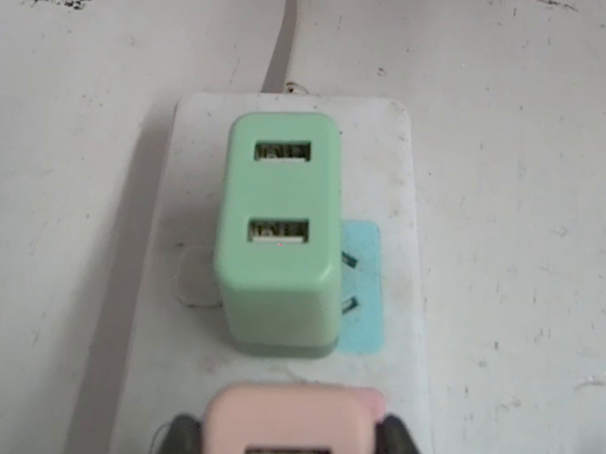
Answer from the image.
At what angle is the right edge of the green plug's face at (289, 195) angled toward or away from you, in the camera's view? Toward by 2 degrees.
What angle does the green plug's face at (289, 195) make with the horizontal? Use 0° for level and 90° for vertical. 1 degree.
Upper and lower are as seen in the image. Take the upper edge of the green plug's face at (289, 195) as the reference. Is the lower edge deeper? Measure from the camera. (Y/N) N
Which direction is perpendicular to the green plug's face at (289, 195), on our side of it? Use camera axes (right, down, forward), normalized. [-0.01, -0.41, -0.91]
